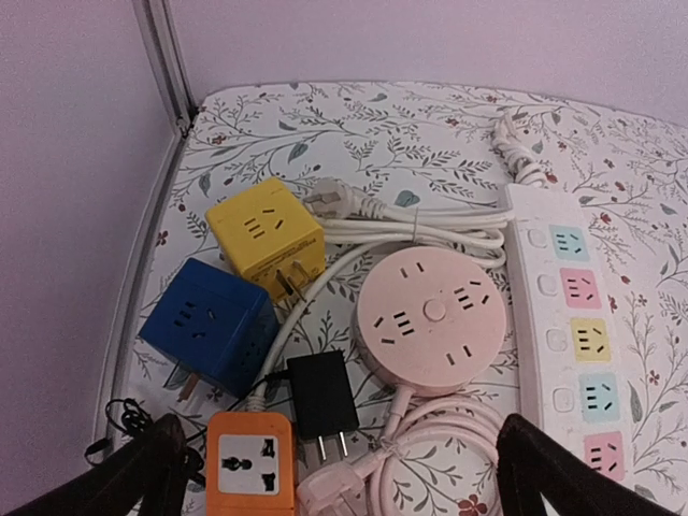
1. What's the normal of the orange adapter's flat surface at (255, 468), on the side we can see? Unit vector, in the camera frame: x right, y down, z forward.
(0.02, -0.54, -0.84)
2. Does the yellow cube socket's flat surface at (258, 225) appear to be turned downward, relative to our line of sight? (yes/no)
No
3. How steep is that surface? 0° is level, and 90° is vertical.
0°
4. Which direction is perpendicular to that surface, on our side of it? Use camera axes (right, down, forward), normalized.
(0.02, -0.54, -0.84)
